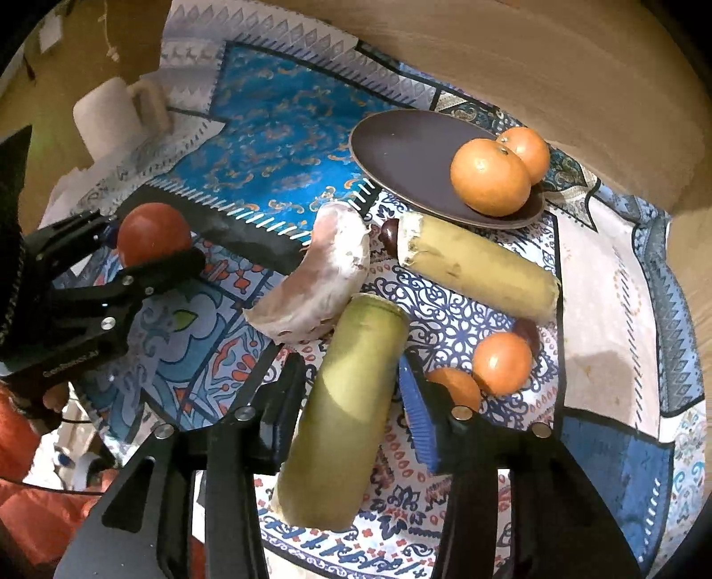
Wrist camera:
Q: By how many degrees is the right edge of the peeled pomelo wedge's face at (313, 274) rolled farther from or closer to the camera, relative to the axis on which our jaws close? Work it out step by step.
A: Normal (right, down, forward): (-0.20, -0.54, -0.82)
Line between the fingertips: (1.00, 0.00, 0.03)
Result: 13 degrees closer to the camera
